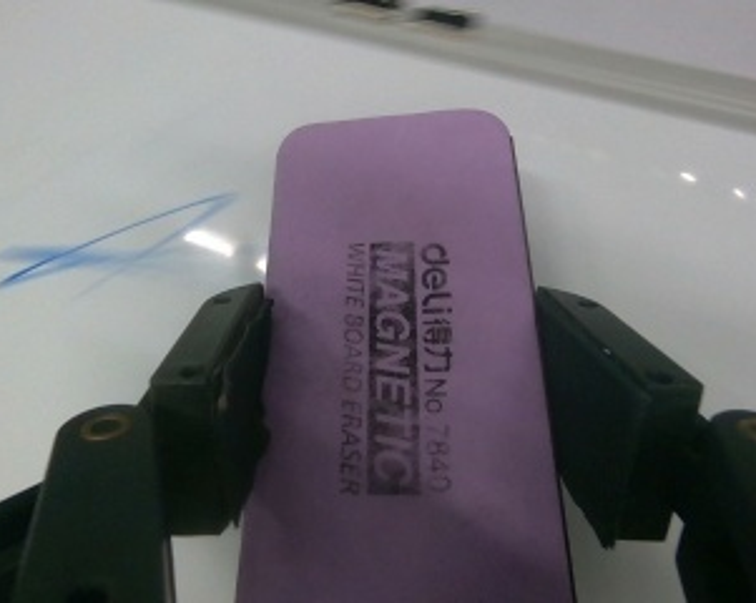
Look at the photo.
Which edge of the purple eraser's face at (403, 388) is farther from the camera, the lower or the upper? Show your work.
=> Normal (right, down, forward): [-0.09, -0.35, -0.93]
Result: The upper edge.
